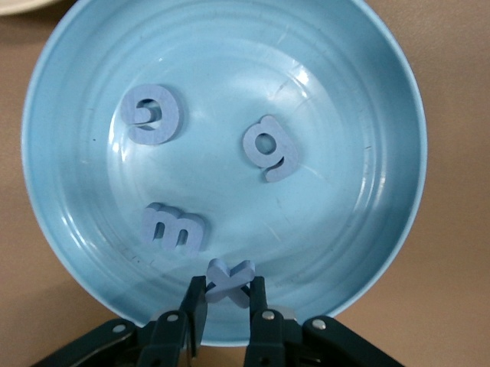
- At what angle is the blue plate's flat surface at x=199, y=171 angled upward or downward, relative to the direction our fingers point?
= down by 7°
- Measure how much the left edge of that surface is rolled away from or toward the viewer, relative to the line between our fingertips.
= away by 3°
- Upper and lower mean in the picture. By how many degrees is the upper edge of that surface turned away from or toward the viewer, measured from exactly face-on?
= toward by 11°
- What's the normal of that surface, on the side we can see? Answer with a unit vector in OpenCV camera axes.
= [-0.04, 0.23, -0.97]
